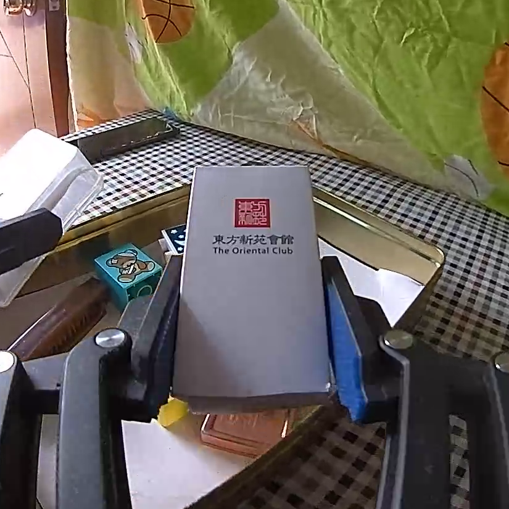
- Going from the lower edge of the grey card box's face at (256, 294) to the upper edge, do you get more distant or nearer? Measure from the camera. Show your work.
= Normal (right, down, forward): (-0.01, -0.45, -0.89)
Result: More distant
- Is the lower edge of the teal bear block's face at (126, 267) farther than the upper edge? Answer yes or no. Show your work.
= Normal (right, down, forward): (0.07, -0.78, -0.63)
Result: No
